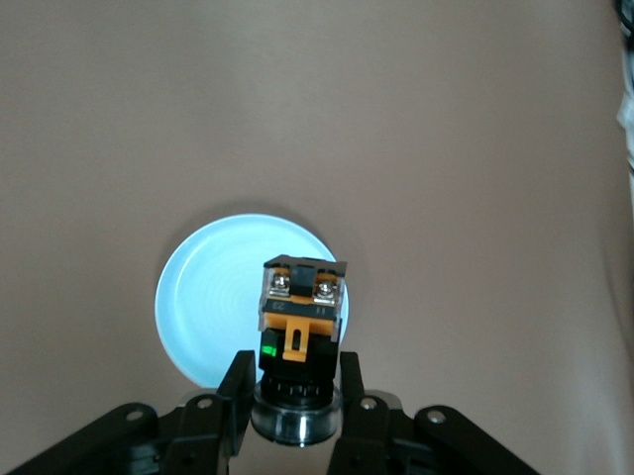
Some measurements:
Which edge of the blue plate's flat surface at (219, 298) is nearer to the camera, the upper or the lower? The upper edge
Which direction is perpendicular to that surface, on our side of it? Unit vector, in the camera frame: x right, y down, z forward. [0.09, 0.14, -0.99]
